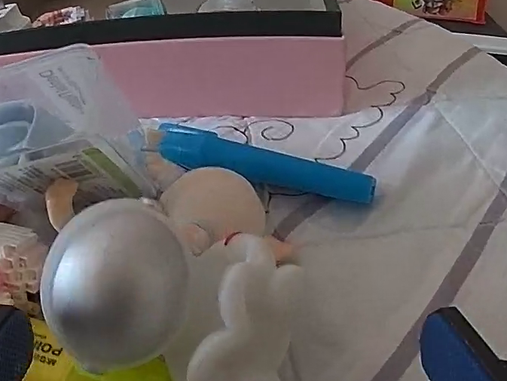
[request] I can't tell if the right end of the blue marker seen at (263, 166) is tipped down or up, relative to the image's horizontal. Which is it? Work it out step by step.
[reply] Ends: right (374, 196); left (152, 136)
Result: down
